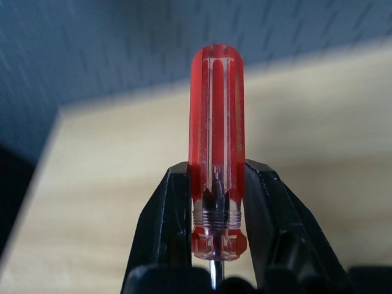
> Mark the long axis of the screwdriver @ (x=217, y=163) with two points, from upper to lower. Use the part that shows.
(x=217, y=44) and (x=216, y=288)
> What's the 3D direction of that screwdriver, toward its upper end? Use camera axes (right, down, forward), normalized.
x=0.02, y=-0.97, z=0.22
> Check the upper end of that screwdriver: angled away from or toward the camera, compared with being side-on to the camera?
away
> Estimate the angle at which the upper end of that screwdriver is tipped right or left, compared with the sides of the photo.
0 degrees
